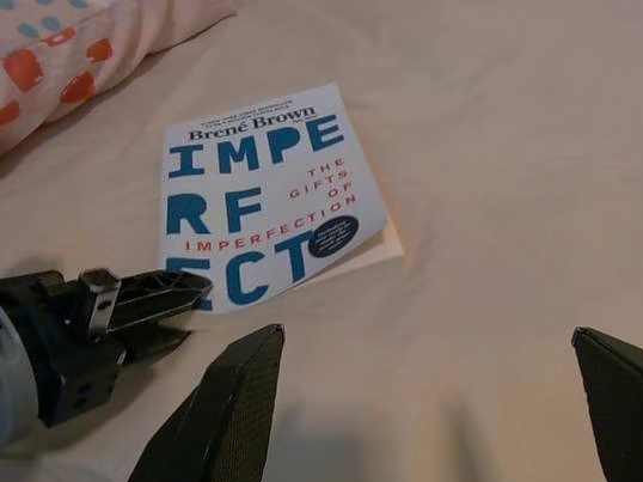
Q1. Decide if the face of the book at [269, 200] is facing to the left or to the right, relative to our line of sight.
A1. to the left

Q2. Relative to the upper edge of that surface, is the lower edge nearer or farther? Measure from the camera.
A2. nearer

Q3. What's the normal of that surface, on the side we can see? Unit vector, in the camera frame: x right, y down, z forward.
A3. (-0.17, -0.67, -0.72)

